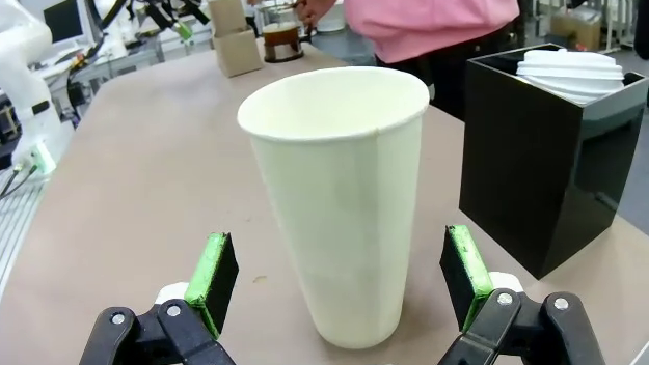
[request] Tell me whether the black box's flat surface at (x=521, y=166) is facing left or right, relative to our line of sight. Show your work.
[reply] Normal (right, down, forward): x=-0.93, y=0.29, z=-0.23
Result: left
